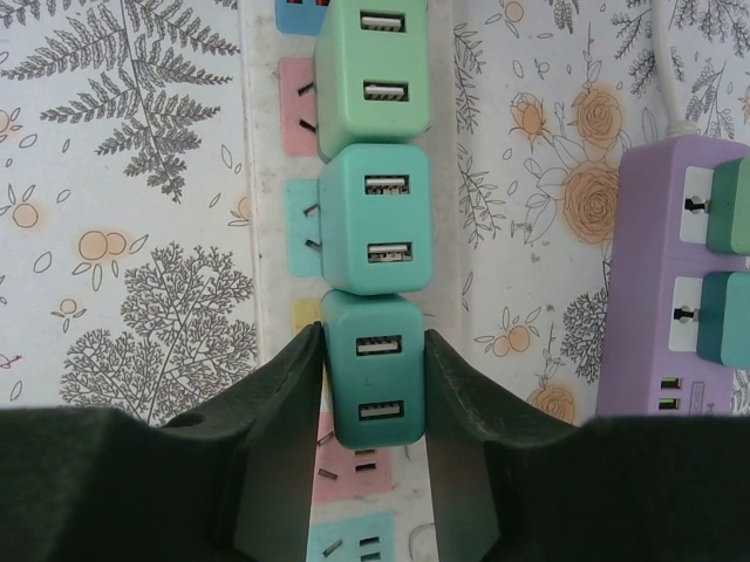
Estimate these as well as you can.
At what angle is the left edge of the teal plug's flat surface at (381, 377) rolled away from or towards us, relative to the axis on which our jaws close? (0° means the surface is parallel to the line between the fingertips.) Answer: 7° towards
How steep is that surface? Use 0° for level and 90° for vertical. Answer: 8°
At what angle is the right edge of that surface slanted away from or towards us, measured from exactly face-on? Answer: 7° away
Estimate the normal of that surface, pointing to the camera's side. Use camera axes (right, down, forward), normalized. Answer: (0.11, 0.06, -0.99)
